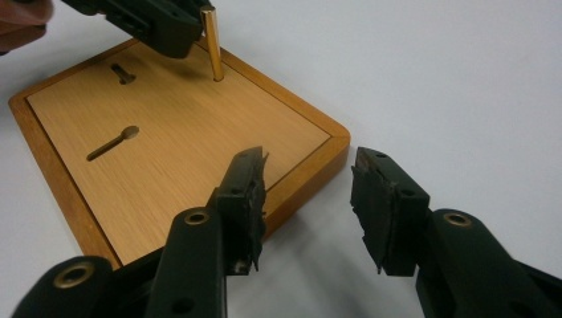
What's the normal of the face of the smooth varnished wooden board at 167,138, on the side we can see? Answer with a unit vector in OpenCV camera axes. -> [-0.07, -0.59, -0.81]
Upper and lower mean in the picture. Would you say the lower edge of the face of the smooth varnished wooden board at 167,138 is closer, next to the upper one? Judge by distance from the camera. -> Yes
